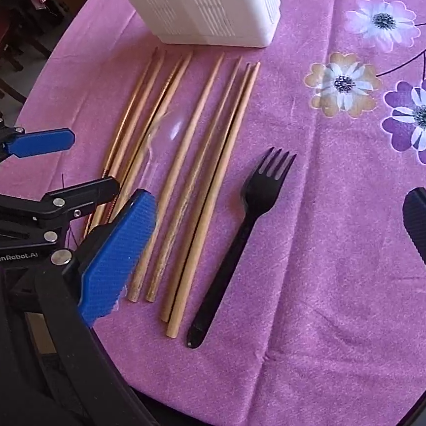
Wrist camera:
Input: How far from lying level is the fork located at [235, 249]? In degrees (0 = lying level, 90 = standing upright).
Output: 5 degrees
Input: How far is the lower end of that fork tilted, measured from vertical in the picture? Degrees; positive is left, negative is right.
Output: 24
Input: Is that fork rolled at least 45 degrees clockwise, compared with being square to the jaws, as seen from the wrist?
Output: nope
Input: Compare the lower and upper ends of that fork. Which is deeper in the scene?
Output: the lower end
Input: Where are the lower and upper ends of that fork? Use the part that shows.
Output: [190, 347] and [279, 147]
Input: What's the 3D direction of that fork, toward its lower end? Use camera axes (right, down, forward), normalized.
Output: x=-0.41, y=0.91, z=0.08
